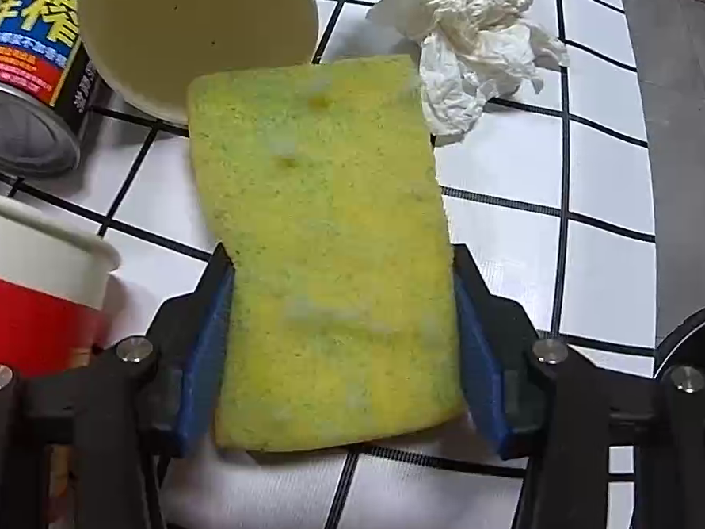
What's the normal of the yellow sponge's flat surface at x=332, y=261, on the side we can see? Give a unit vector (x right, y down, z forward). [-0.02, -0.23, -0.97]
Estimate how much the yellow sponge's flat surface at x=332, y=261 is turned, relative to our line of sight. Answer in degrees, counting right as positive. -4
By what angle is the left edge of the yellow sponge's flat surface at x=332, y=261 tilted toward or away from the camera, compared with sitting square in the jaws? away by 3 degrees
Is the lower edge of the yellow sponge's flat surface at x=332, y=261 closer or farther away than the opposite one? closer
